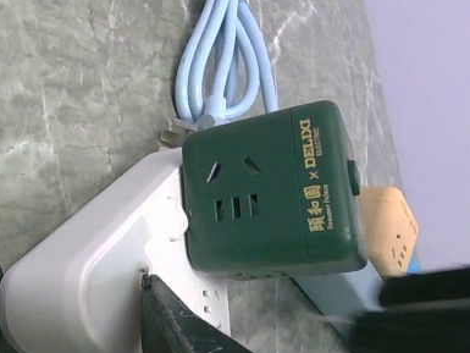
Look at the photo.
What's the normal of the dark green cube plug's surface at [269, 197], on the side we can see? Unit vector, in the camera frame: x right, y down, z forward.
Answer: (-0.30, -0.23, -0.93)
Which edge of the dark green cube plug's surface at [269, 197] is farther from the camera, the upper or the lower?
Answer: Upper.
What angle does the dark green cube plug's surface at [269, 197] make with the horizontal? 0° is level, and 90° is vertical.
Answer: 78°.
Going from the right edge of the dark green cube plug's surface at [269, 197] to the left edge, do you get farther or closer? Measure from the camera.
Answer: Farther.
